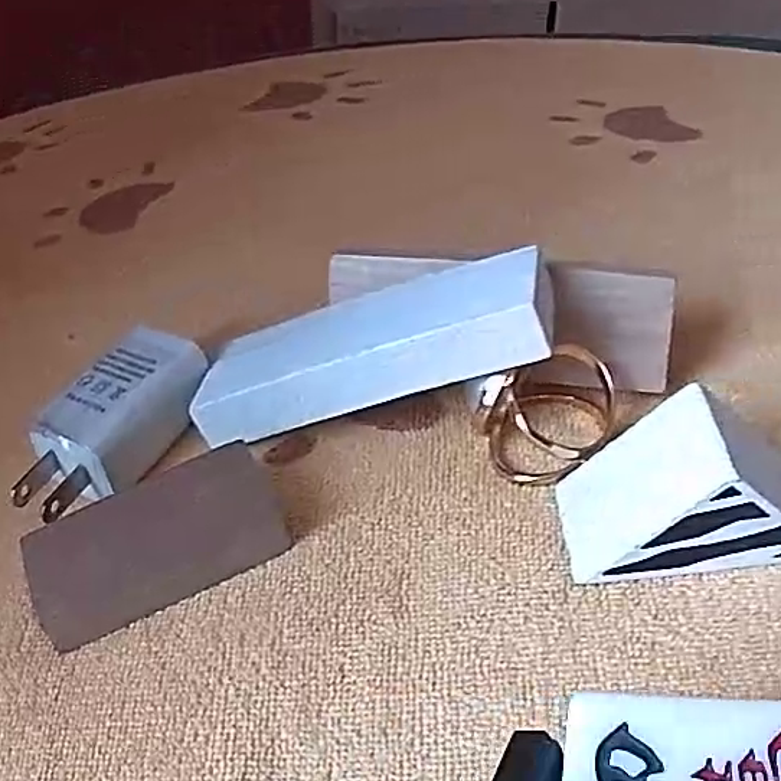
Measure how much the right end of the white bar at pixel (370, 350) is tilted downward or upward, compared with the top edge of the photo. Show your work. Ends: right (553, 298); left (190, 411)
Result: Up by 17 deg.
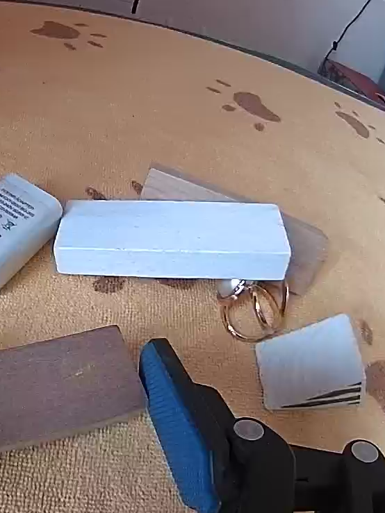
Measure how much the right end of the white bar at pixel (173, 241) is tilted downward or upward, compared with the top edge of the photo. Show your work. Ends: right (290, 244); left (54, 237)
Result: Down by 2 deg.
